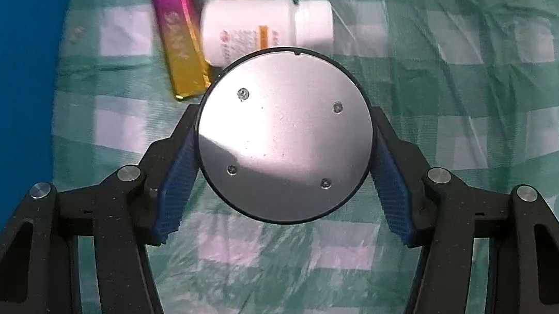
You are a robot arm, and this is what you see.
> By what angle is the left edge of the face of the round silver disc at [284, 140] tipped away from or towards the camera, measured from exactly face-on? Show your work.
Normal (right, down, forward): x=-0.02, y=0.17, z=-0.99
Result: 0 degrees
